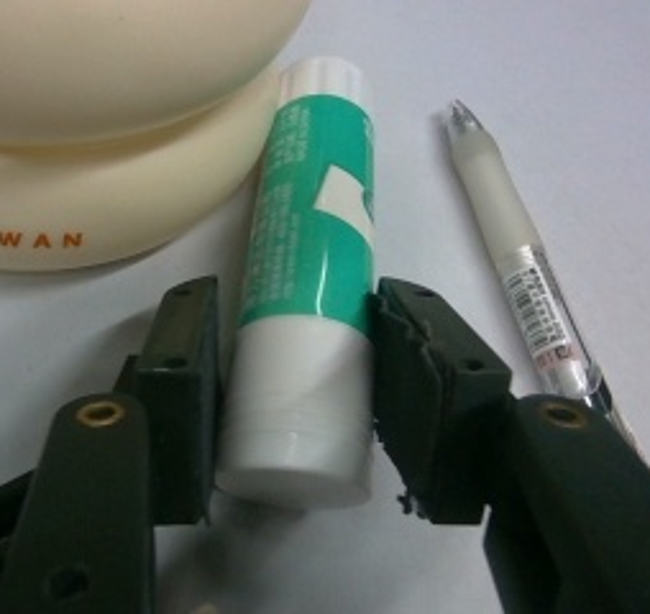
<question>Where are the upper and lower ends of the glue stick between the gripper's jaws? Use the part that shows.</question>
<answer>[326, 57] and [285, 506]</answer>
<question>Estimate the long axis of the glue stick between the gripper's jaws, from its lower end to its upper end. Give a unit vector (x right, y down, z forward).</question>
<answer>x=0.06, y=-0.87, z=0.48</answer>
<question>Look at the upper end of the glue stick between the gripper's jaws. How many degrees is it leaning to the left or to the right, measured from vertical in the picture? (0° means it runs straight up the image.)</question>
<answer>5 degrees to the right</answer>
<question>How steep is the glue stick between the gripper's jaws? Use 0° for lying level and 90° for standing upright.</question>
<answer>3 degrees</answer>
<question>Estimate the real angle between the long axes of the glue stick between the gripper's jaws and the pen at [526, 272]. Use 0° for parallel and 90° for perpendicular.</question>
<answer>15 degrees</answer>
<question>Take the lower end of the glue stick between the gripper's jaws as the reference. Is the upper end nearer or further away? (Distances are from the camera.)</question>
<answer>further away</answer>
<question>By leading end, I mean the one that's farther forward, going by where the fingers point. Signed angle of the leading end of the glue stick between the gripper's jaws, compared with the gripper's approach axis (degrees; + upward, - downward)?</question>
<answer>44</answer>
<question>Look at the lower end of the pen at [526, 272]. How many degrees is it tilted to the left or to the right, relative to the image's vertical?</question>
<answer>24 degrees to the right</answer>
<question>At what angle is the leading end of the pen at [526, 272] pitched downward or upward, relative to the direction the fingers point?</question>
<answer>44 degrees upward</answer>
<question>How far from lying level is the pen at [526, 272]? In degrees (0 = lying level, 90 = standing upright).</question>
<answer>0 degrees</answer>
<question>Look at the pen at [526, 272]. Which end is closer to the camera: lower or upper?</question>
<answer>the lower end</answer>
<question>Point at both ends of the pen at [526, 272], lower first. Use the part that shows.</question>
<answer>[606, 455] and [451, 103]</answer>
